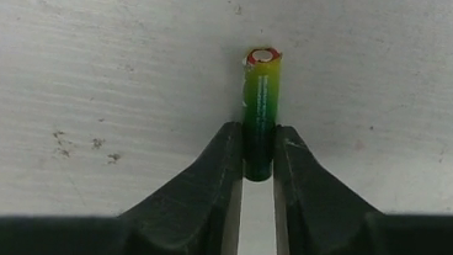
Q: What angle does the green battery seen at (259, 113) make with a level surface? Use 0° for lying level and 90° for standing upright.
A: 6 degrees
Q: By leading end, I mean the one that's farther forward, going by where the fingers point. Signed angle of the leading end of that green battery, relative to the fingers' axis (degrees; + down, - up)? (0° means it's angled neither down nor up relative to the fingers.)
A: -66
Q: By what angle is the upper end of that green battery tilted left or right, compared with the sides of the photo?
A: 2 degrees right
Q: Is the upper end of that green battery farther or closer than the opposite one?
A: Closer
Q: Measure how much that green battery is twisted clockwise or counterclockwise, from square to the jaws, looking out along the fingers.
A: 2 degrees clockwise
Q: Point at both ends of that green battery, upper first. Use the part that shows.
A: (262, 48) and (257, 180)
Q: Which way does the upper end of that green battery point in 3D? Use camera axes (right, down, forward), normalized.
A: [0.00, -0.84, -0.54]
